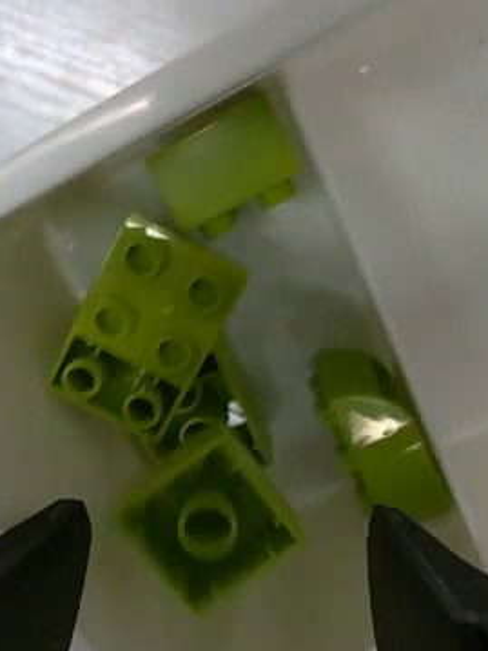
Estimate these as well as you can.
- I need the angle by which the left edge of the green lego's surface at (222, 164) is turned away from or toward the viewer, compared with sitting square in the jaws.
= Toward by 2 degrees
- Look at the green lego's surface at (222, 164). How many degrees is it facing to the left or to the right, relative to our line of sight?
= 0 degrees
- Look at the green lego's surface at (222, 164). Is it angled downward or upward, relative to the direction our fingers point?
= Up
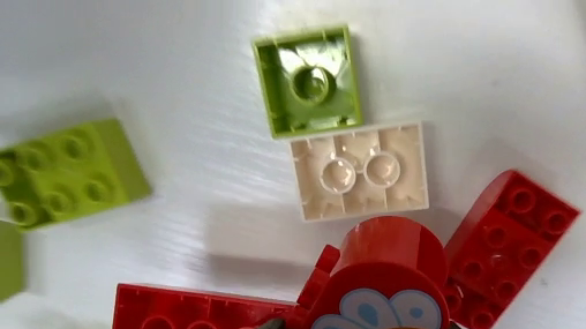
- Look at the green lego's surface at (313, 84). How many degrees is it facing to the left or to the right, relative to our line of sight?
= Left by 7 degrees
